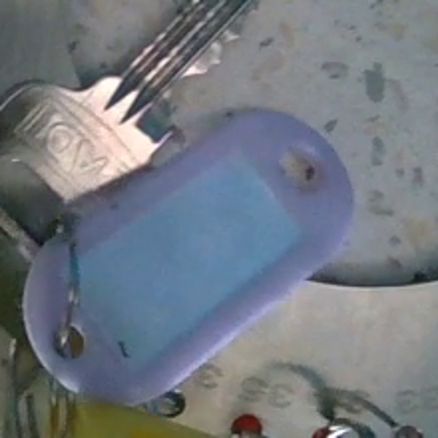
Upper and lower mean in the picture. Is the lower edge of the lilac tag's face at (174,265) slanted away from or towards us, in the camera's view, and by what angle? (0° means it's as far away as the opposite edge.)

towards by 2°

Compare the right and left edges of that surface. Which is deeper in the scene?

right

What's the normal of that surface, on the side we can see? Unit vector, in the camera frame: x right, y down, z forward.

x=0.33, y=-0.10, z=-0.94

